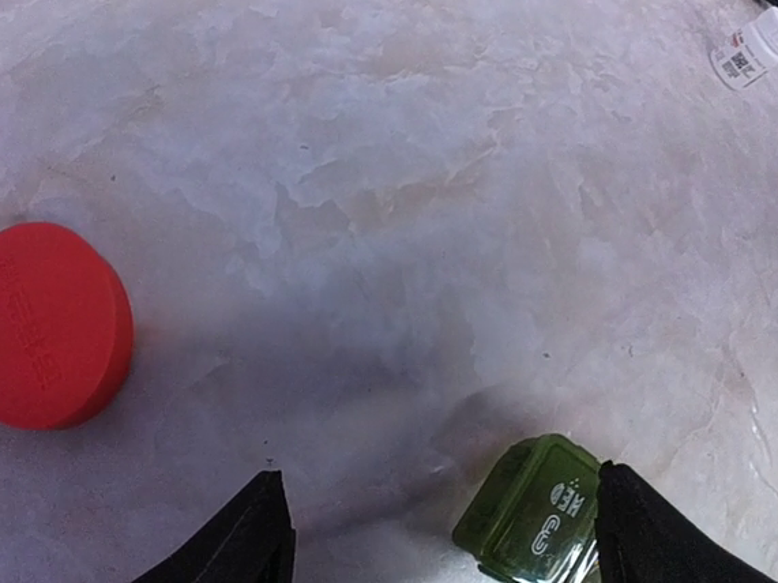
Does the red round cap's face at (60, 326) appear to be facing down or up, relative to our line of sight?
up

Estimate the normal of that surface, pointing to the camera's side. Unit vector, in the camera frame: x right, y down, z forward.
[0.25, -0.22, -0.94]

